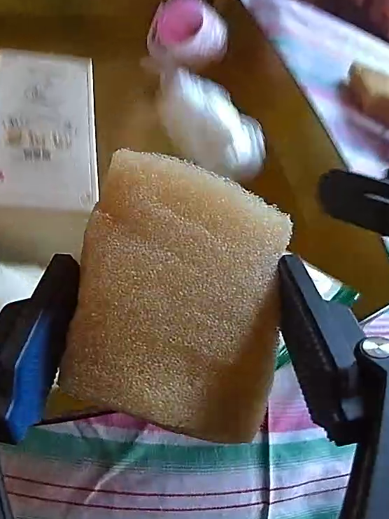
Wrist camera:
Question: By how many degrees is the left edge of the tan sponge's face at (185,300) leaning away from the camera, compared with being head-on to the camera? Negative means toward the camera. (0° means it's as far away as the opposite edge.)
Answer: -15

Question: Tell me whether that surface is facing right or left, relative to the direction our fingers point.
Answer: Right

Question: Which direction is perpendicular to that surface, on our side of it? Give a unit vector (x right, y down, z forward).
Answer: x=0.28, y=-0.21, z=-0.94

